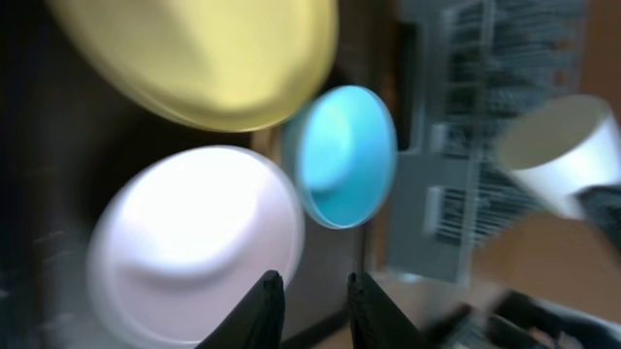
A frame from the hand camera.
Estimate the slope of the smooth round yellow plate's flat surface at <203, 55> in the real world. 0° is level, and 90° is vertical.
3°
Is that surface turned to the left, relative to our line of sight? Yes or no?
no
